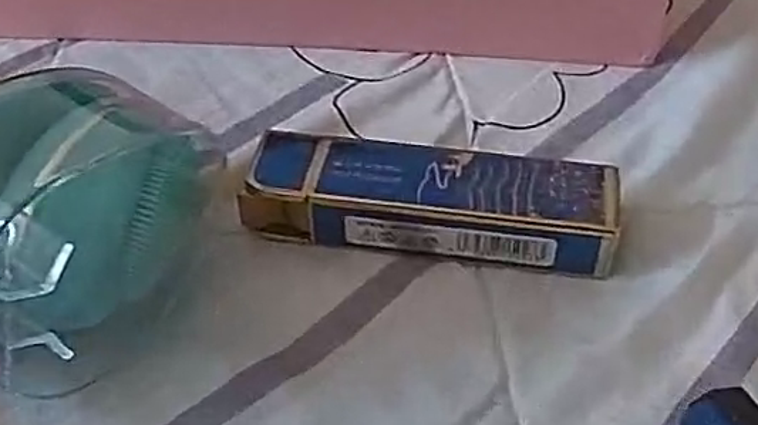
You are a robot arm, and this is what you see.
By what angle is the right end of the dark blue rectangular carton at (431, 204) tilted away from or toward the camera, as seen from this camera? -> 5° toward the camera
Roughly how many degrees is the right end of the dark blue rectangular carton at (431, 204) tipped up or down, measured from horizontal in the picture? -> 6° down
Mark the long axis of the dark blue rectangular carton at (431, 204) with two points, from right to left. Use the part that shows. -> (621, 224) and (239, 182)
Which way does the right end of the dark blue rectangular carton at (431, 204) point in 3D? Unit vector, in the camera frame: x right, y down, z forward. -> x=0.98, y=0.11, z=-0.14
